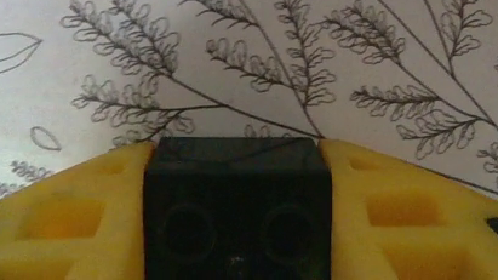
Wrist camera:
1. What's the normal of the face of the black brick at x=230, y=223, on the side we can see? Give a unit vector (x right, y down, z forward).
[0.01, 0.19, -0.98]
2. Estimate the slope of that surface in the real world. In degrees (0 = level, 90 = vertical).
6°
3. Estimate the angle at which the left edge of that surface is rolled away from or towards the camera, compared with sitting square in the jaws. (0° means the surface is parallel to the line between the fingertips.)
2° away
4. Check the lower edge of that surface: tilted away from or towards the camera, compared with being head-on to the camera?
Away
